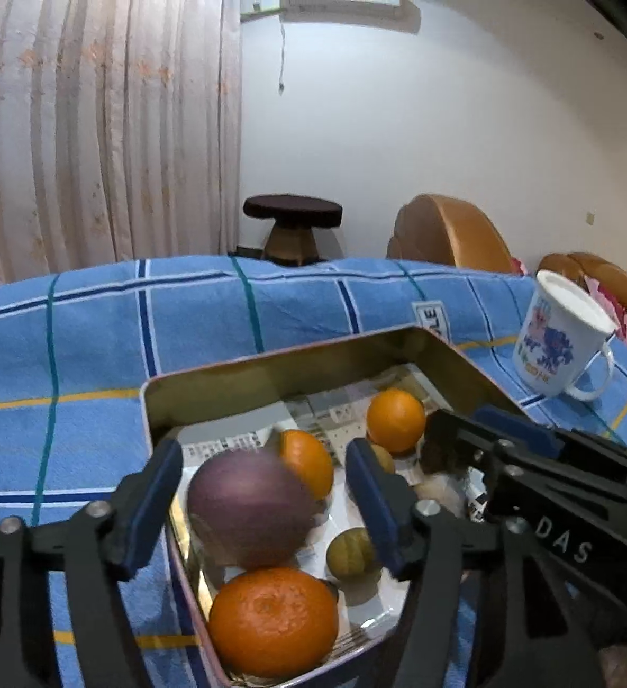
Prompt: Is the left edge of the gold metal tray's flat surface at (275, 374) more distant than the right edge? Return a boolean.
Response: False

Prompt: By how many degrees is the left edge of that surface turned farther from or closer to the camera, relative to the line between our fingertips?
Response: 22° closer to the camera

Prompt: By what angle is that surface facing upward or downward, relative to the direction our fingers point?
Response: 26° downward

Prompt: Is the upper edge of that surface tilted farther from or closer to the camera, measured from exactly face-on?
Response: Closer to the camera

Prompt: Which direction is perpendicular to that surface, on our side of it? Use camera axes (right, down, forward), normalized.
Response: (0.48, 0.58, -0.66)

